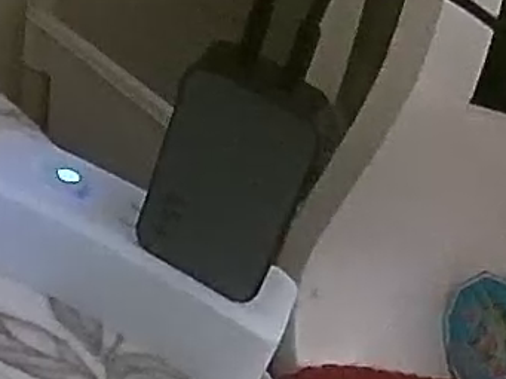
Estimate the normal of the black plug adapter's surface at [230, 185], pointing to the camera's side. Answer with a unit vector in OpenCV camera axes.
(-0.18, 0.38, -0.91)
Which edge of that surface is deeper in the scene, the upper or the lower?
the lower edge
